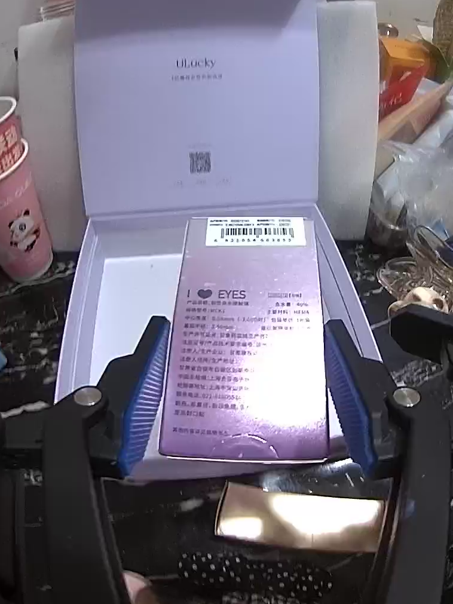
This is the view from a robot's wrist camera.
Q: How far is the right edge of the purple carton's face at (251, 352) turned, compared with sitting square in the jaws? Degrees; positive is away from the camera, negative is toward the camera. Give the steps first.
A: Normal (right, down, forward): [-0.04, -0.45, -0.89]
Line between the fingertips: [1.00, 0.01, -0.03]
Result: -1
